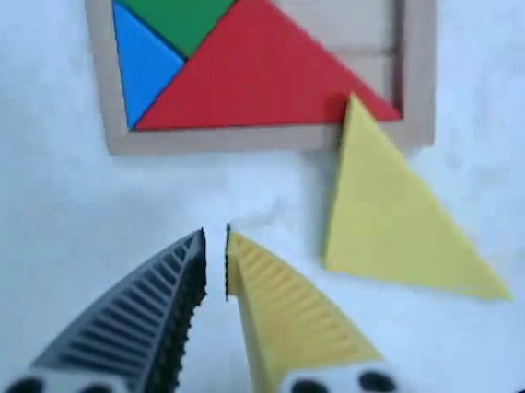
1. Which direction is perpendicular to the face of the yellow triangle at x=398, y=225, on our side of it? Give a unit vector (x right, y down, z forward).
(-0.11, 0.28, -0.95)
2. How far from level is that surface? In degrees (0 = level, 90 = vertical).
1 degree
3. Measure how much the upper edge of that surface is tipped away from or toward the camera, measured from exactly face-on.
toward the camera by 21 degrees
